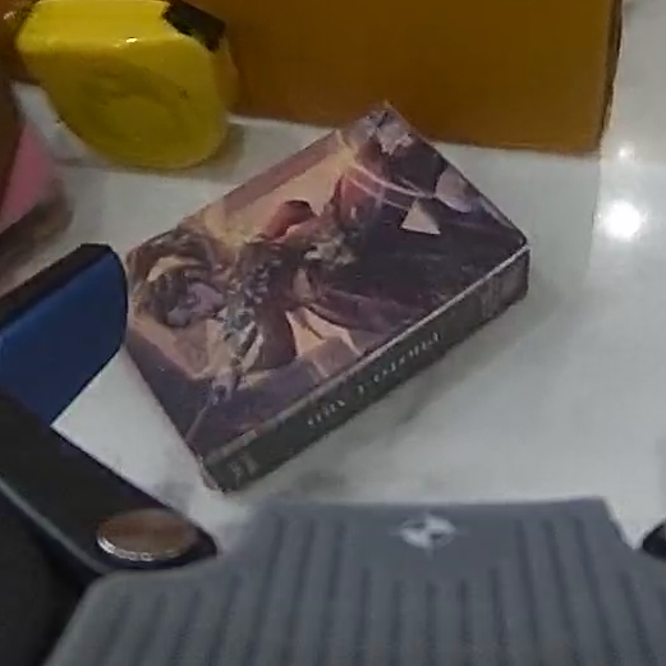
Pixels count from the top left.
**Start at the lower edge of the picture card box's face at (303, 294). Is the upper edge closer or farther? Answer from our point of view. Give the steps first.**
Normal (right, down, forward): (-0.13, -0.46, -0.88)
Result: Farther

